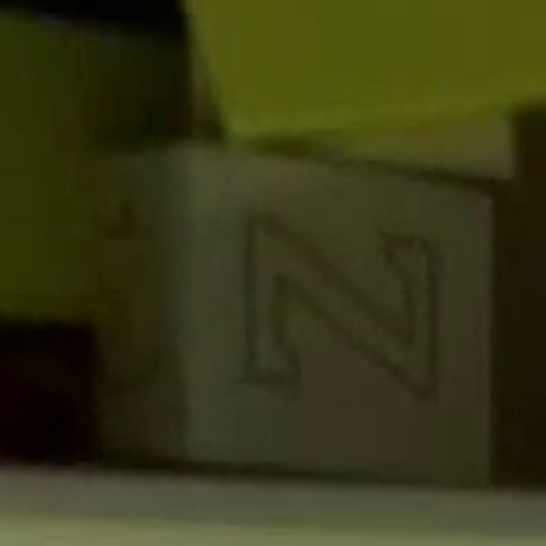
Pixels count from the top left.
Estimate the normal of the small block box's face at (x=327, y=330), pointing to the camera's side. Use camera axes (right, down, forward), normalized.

x=0.32, y=-0.07, z=-0.94

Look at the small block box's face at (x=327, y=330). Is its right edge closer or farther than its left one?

Farther

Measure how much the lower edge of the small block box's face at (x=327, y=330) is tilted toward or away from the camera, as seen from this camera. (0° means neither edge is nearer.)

4° toward the camera

